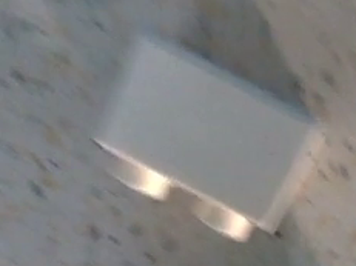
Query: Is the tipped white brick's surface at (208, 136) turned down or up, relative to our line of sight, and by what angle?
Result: down by 2°
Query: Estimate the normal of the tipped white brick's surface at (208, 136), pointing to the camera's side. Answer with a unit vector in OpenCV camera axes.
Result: (-0.17, 0.03, -0.99)
